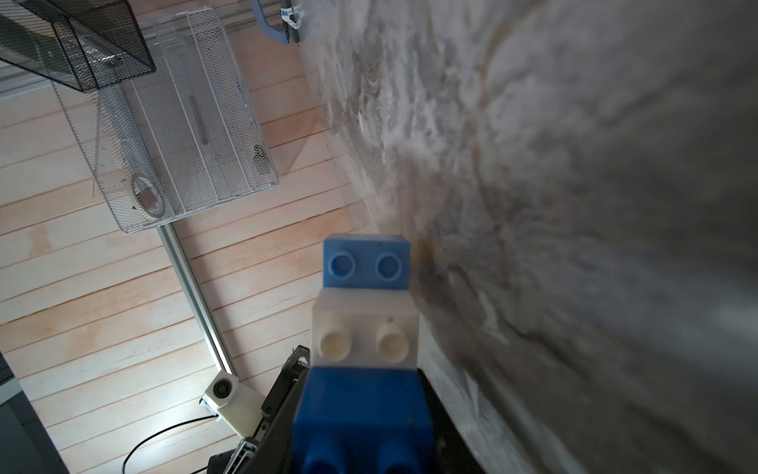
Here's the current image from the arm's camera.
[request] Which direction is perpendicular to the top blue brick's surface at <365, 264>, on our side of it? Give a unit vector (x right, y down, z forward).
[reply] [0.06, 0.06, -1.00]
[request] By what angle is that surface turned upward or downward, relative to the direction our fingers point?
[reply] 24° up.
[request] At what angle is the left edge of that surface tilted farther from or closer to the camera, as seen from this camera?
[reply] 0°.
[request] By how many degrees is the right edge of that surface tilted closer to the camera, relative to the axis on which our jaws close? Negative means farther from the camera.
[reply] 0
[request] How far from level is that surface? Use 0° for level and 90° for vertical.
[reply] 83°.
